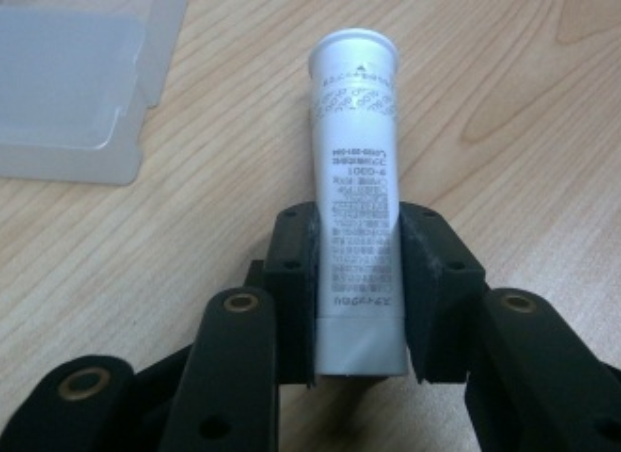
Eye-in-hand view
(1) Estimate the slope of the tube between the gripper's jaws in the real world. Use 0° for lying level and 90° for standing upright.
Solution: 9 degrees.
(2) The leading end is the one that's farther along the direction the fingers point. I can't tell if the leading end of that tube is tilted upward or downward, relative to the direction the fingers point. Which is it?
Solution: Up.
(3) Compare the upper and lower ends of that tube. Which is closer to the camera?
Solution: Lower.
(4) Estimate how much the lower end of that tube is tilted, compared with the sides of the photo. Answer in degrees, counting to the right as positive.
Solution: 1
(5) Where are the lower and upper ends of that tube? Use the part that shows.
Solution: (x=360, y=374) and (x=355, y=29)
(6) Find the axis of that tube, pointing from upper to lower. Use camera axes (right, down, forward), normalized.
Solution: (-0.01, 0.97, -0.23)
